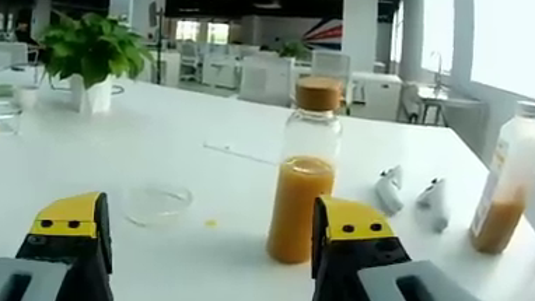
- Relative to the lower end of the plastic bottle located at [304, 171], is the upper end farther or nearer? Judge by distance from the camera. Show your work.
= Ends: upper [322, 78]; lower [279, 261]
Axis, lower to upper (right, down, forward): [0.17, -0.95, -0.28]
Result: Nearer.
